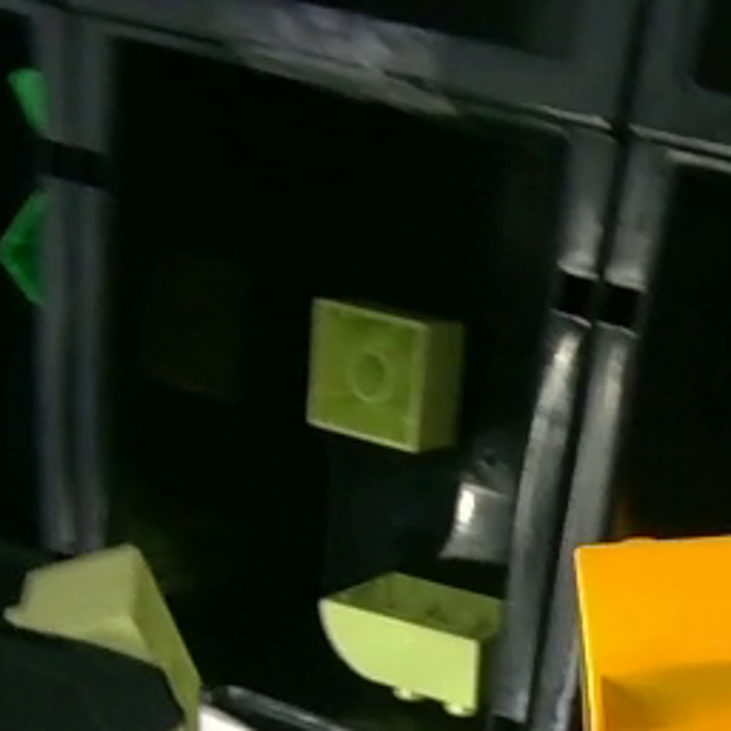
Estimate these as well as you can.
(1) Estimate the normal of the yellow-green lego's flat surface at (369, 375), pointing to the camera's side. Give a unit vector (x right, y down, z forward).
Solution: [-0.50, 0.04, -0.87]
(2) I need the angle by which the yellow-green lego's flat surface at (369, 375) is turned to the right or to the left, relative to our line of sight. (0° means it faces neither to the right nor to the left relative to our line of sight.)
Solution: Left by 30 deg
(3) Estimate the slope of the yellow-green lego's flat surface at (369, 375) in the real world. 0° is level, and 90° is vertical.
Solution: 6 deg
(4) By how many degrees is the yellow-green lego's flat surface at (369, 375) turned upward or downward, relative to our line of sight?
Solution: Down by 3 deg
